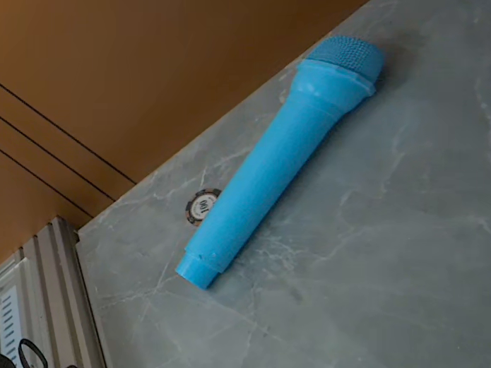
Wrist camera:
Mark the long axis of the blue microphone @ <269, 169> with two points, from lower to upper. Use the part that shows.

<187, 280> and <363, 40>

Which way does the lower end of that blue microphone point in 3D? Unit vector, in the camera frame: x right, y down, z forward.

x=-0.53, y=0.84, z=-0.10

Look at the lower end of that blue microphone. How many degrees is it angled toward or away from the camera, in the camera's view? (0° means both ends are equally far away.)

8° toward.

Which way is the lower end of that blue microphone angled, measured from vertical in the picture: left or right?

Left.

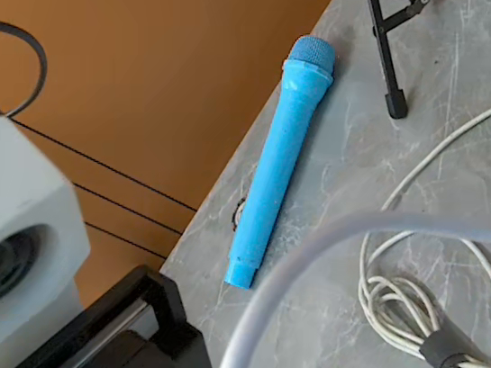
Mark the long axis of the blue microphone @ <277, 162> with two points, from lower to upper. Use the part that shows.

<235, 286> and <318, 38>

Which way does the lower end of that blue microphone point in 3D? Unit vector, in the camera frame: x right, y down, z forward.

x=-0.34, y=0.94, z=-0.05

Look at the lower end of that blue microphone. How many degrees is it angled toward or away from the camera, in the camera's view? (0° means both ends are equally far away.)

6° toward.

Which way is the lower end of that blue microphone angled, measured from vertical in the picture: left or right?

Left.

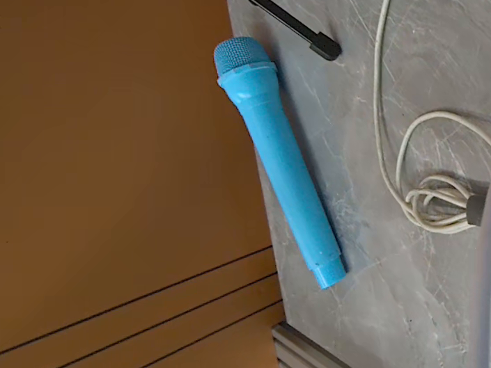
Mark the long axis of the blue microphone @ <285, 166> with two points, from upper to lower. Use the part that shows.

<233, 38> and <333, 285>

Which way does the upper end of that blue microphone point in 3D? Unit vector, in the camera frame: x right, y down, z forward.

x=-0.36, y=-0.93, z=0.10

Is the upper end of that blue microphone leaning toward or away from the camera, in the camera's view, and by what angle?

6° away.

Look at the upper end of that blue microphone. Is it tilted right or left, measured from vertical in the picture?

Left.

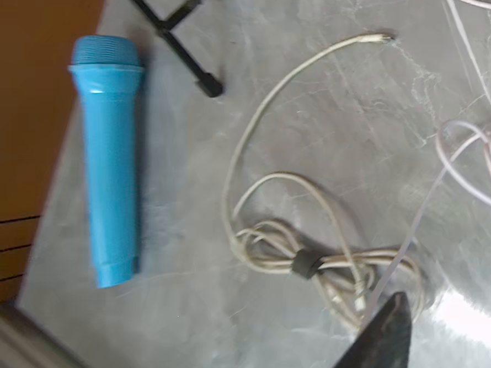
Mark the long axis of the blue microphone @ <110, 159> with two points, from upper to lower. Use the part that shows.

<103, 35> and <117, 284>

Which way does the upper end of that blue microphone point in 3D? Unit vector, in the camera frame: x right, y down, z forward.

x=-0.11, y=-0.99, z=-0.12

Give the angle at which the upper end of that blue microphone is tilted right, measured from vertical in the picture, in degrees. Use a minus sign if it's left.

-3

